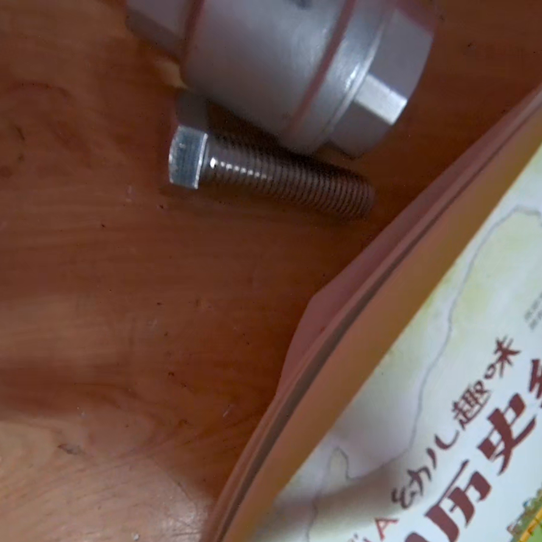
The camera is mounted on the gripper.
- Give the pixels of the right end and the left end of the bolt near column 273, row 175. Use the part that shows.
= column 374, row 201 and column 168, row 148
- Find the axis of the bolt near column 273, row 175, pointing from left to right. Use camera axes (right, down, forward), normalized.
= x=0.88, y=0.10, z=0.46
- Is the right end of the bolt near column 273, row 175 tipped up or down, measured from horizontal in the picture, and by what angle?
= Down by 14°
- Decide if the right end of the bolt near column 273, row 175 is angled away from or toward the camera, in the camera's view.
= Away from the camera
